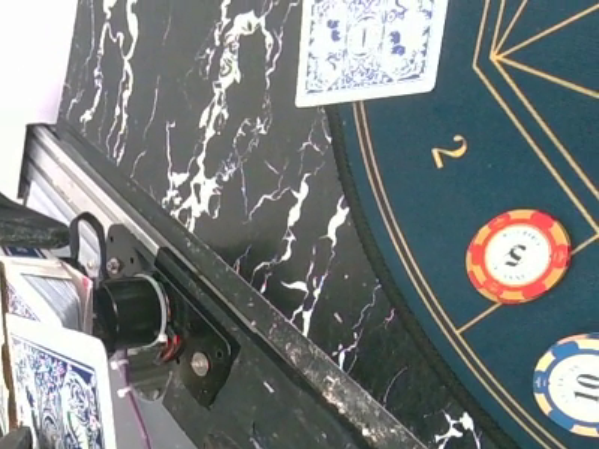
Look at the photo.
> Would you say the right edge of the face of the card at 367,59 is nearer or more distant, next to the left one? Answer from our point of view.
nearer
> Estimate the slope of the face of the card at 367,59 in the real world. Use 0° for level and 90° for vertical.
1 degree
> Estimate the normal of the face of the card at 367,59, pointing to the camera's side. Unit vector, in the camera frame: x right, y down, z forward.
(-0.67, 0.04, -0.74)
